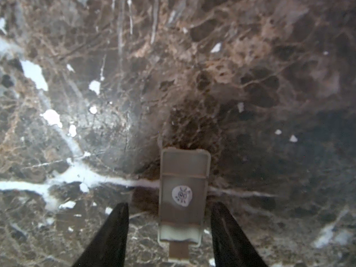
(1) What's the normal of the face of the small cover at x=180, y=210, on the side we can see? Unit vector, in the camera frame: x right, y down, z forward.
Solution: x=-0.01, y=0.34, z=-0.94
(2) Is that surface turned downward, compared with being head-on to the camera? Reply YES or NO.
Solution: YES
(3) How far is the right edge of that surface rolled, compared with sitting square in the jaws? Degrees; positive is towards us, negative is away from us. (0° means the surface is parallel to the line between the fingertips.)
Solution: 4
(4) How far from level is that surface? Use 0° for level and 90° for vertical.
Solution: 5°
